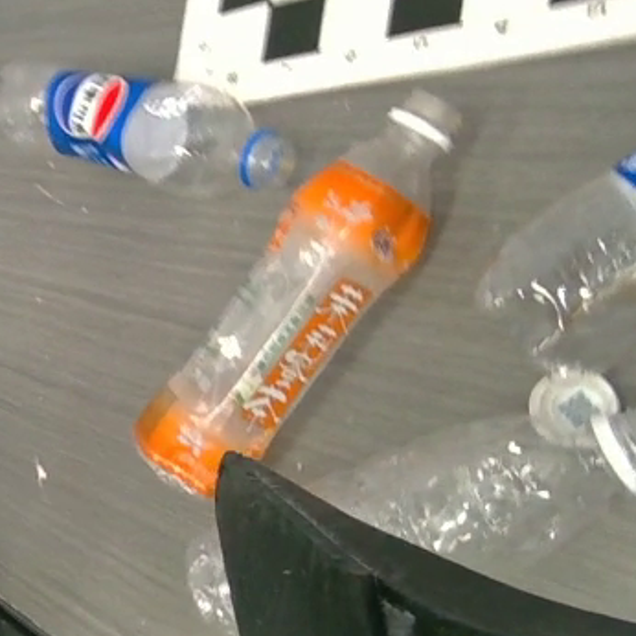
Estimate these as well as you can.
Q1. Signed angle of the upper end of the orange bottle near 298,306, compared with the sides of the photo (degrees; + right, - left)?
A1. 38

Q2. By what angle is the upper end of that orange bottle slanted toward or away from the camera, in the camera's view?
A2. Toward by 5°.

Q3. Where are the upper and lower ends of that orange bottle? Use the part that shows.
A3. 452,107 and 164,479

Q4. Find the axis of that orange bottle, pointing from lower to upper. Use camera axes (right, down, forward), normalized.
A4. x=0.59, y=-0.80, z=-0.08

